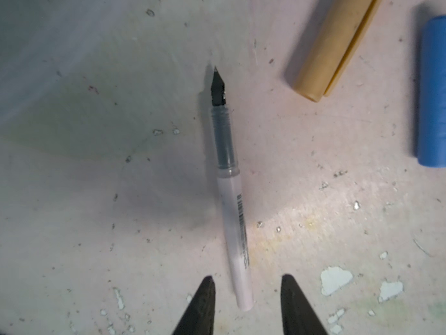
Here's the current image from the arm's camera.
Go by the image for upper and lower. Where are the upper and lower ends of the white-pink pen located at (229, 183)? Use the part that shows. (214, 67) and (245, 311)
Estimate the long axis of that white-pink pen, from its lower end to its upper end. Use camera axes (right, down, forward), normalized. (-0.14, -0.95, -0.29)
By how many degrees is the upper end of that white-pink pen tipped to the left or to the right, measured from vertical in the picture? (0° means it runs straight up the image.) Left by 7°
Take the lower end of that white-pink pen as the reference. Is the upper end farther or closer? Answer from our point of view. Closer
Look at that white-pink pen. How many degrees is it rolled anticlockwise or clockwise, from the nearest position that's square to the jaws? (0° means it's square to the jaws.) Anticlockwise by 6°
